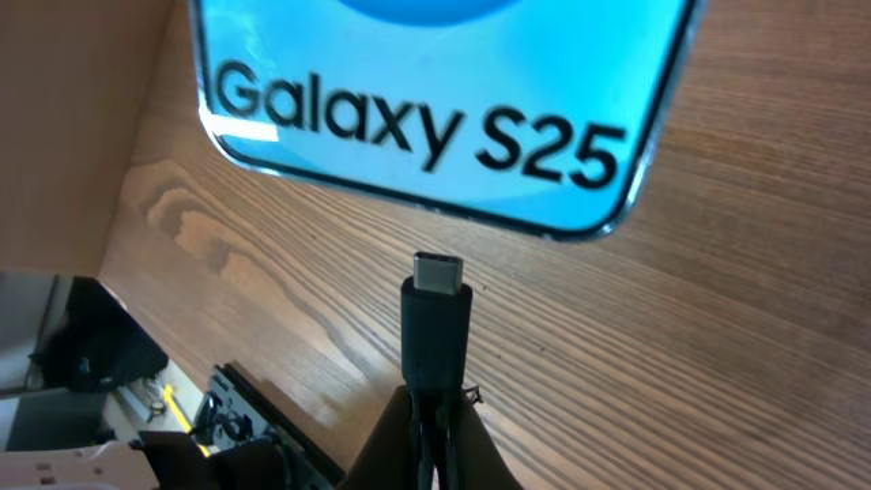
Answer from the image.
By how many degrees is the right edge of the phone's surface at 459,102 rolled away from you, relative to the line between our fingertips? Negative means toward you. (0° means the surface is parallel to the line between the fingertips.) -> -16
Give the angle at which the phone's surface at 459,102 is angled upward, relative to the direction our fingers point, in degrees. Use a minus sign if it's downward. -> 5
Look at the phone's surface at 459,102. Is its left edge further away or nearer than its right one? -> Further away
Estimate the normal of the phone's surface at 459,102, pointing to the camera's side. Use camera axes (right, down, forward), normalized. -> [-0.28, 0.33, -0.90]
